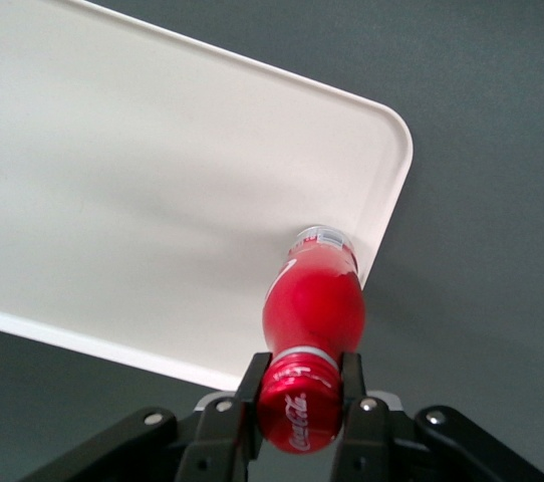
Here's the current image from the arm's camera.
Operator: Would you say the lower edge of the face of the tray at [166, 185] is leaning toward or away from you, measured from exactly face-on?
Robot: away from me
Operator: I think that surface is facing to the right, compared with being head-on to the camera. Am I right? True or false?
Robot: false
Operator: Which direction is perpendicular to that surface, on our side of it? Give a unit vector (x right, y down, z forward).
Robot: [-0.11, 0.29, -0.95]
